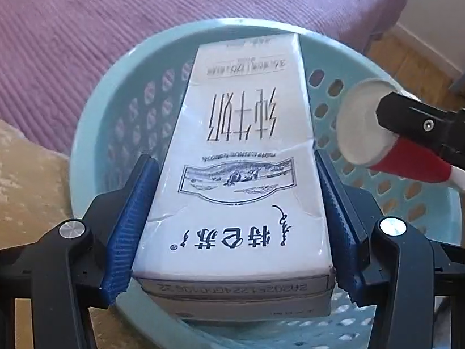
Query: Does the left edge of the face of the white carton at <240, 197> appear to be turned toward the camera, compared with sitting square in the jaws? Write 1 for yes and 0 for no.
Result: 0
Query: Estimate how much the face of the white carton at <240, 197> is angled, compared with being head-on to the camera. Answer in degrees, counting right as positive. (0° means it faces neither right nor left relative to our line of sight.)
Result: -11
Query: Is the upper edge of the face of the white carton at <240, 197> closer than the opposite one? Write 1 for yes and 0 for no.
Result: 0
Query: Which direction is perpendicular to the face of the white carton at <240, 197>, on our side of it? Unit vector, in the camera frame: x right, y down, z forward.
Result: [-0.16, -0.67, -0.72]
